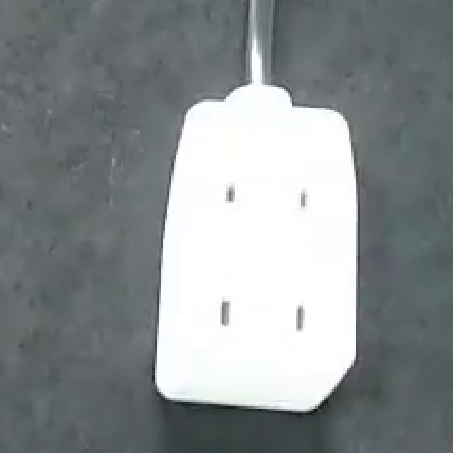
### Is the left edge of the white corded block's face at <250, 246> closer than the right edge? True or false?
True.

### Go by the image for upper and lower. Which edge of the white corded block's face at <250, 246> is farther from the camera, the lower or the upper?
The upper edge.

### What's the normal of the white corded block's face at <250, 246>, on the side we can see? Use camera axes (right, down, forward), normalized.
(0.12, -0.48, -0.87)

